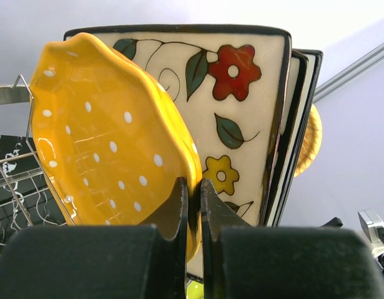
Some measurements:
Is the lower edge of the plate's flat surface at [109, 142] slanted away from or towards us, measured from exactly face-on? Away from us
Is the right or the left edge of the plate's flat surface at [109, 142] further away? The left edge
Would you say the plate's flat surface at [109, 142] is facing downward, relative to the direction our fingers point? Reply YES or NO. NO
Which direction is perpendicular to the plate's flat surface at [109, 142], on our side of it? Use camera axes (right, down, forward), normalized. [-0.52, 0.22, -0.82]
